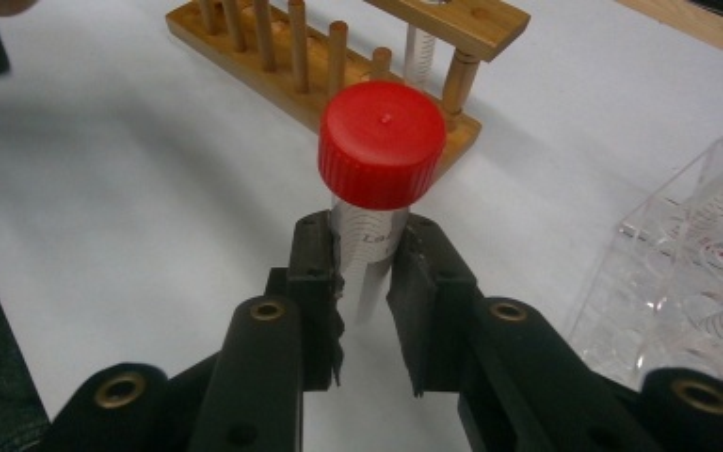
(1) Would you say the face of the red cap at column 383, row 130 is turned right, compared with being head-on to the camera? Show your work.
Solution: Normal (right, down, forward): x=0.09, y=-0.48, z=-0.87
Result: yes
